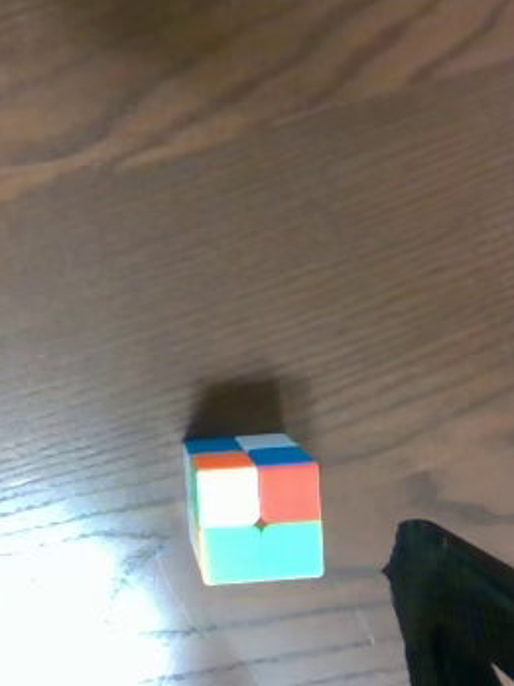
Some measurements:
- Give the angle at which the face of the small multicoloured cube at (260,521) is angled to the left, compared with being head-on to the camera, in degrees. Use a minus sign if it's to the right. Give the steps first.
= Normal (right, down, forward): [0.22, 0.07, -0.97]
Result: -13
